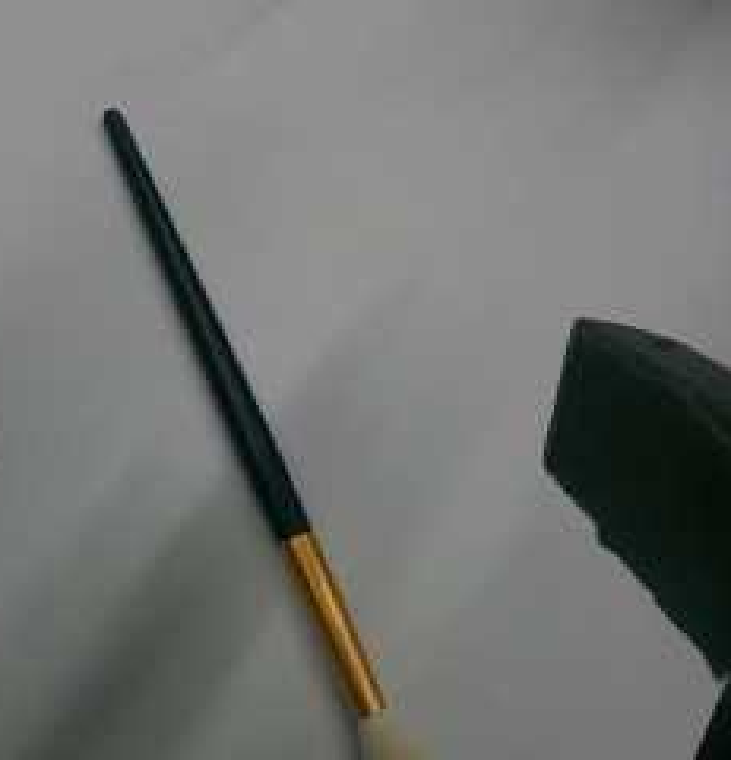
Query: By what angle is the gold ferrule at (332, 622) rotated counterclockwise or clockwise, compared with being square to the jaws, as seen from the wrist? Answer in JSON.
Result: {"direction": "counterclockwise", "degrees": 25}
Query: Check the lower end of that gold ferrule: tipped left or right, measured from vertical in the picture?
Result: right
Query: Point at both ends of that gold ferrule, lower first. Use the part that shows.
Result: (370, 715) and (297, 537)
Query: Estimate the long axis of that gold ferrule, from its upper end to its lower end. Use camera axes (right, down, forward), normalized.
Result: (0.41, 0.90, -0.16)
